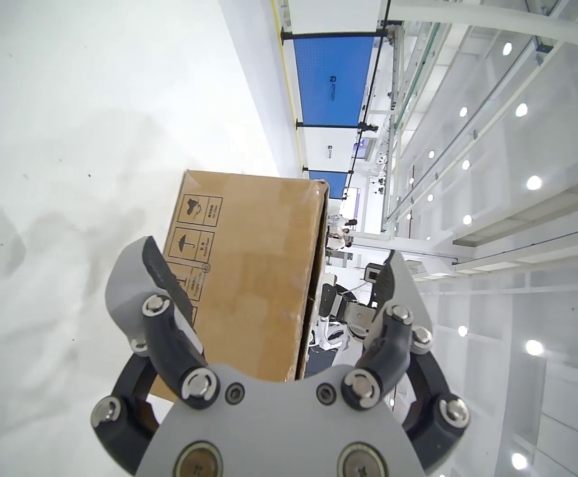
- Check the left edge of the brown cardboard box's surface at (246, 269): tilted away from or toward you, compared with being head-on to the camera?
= away
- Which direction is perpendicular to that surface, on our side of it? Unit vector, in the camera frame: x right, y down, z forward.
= (-0.13, -0.22, -0.97)
